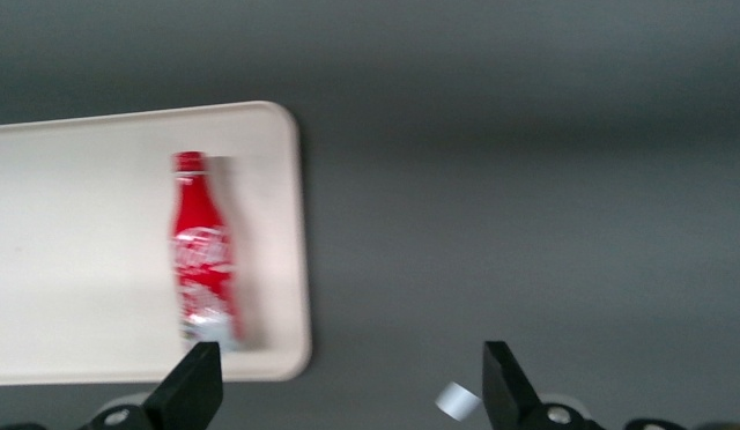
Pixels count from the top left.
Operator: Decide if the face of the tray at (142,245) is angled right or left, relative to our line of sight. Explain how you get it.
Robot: Normal (right, down, forward): x=-0.08, y=0.02, z=-1.00
Result: Left
